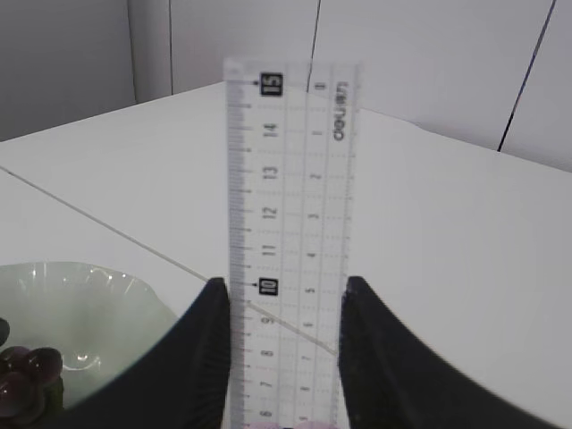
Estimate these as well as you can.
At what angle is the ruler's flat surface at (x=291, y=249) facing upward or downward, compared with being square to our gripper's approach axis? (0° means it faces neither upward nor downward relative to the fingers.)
7° upward
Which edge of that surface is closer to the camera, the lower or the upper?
The upper edge
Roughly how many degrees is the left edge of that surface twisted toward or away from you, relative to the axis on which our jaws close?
4° away from me
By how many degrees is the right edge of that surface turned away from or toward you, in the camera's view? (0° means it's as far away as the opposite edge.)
2° toward me
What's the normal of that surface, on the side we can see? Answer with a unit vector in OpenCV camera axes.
x=-0.04, y=0.33, z=-0.94
